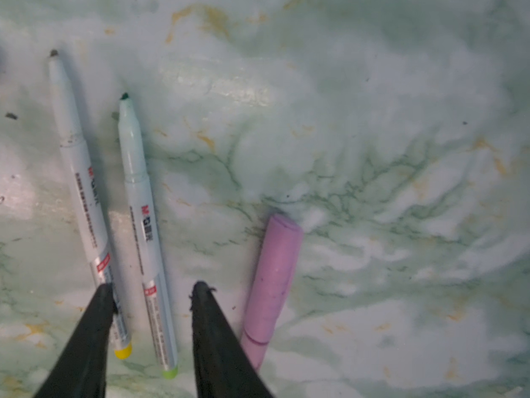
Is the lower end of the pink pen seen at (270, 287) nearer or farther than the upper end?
Farther

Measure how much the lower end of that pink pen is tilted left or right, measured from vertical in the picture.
15° left

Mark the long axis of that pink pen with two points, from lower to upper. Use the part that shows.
(248, 365) and (289, 217)

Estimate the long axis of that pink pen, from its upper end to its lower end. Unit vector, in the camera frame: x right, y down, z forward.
x=-0.24, y=0.87, z=0.42

